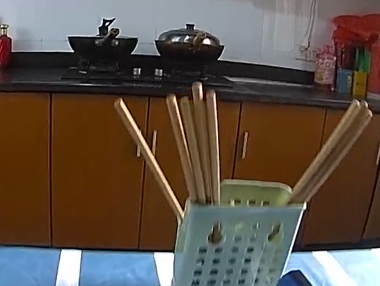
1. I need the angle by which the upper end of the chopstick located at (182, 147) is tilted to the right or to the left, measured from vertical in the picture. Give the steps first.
Ends: upper (170, 94); lower (193, 201)
Result: 13° left
